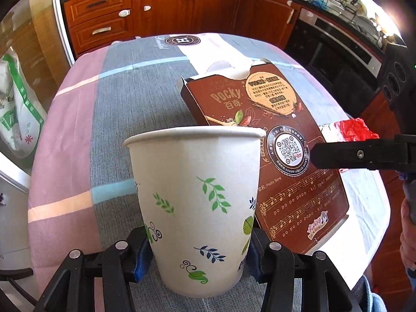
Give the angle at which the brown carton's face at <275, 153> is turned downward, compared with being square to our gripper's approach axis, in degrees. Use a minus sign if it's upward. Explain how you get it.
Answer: Normal (right, down, forward): x=0.09, y=-0.27, z=-0.96
Fingers: x=-0.07, y=-0.16, z=0.98
Result: -25
